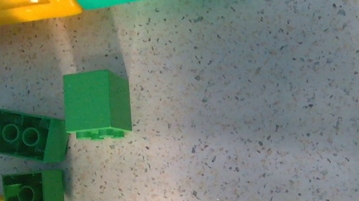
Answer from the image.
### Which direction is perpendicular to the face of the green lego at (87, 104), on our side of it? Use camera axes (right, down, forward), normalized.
(-0.24, -0.20, -0.95)

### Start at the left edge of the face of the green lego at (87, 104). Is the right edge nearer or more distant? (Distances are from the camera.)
Nearer

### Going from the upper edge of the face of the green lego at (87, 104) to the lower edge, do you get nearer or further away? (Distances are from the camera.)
Nearer

